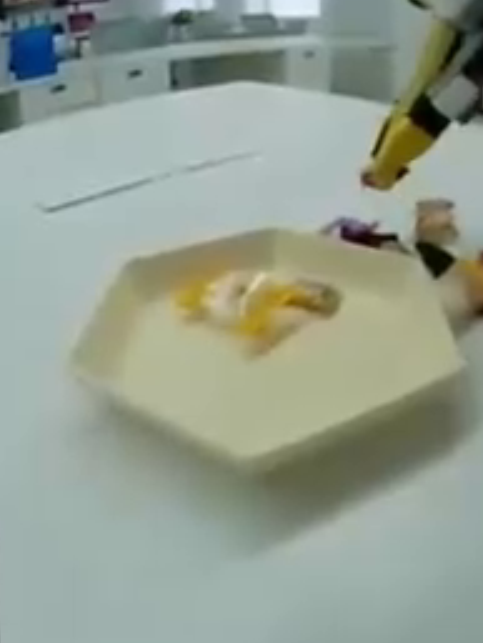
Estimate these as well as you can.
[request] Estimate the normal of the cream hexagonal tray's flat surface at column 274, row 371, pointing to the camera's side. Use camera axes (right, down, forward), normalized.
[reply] (-0.05, -0.83, -0.55)
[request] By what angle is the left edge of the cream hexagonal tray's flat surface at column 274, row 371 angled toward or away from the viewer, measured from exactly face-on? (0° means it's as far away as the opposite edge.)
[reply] away by 1°
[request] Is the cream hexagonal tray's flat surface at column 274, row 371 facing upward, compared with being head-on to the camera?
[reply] yes
